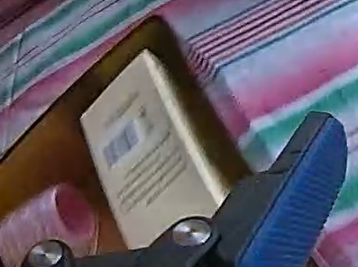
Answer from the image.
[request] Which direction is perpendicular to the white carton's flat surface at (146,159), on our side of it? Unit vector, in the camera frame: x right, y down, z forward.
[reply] x=-0.63, y=-0.36, z=-0.69
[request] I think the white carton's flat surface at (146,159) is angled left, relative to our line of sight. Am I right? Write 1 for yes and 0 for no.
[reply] 1
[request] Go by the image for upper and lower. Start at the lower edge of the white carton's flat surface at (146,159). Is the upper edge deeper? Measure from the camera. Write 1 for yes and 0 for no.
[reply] 1
